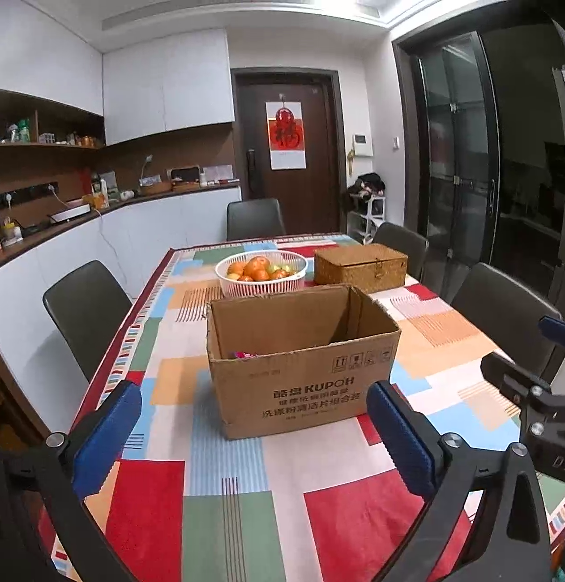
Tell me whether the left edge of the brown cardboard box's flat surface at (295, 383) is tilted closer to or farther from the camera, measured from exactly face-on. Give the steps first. Normal (right, down, forward): x=0.21, y=0.43, z=-0.88
Result: closer to the camera
